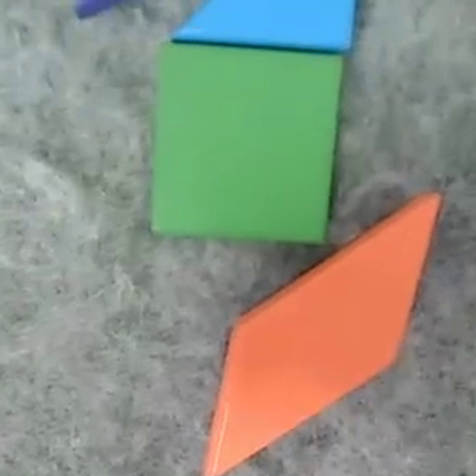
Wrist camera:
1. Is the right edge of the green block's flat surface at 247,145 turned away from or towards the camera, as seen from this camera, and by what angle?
3° away
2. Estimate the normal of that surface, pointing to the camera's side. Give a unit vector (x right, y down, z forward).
[0.03, 0.02, -1.00]
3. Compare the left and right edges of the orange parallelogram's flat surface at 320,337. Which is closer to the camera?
left
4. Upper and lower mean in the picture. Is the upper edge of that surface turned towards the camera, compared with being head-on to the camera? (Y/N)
Y
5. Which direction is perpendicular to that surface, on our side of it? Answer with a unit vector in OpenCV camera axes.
[0.08, 0.08, -0.99]
